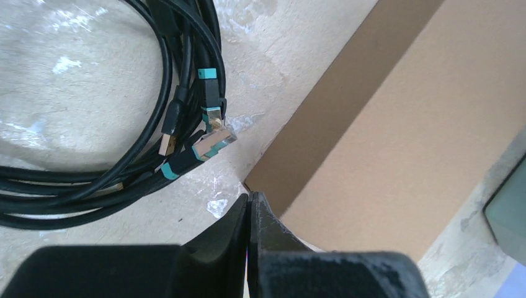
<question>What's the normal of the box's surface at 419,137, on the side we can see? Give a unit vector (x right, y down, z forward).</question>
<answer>[0.38, 0.30, -0.87]</answer>
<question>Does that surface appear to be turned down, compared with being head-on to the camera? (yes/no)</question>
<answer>Yes.</answer>
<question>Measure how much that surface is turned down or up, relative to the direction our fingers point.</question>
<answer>Up by 29°.</answer>
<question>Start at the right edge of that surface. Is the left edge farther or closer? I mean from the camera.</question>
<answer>Closer.</answer>
